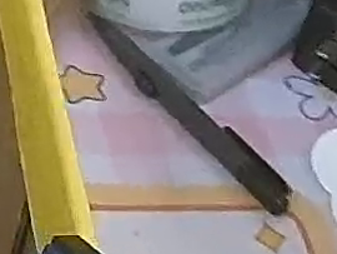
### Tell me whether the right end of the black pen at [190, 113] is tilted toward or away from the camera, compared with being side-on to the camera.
Toward the camera.

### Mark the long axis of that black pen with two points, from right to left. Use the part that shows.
[288, 209] and [89, 19]

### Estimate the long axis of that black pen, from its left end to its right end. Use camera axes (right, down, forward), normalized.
[0.65, 0.62, -0.43]

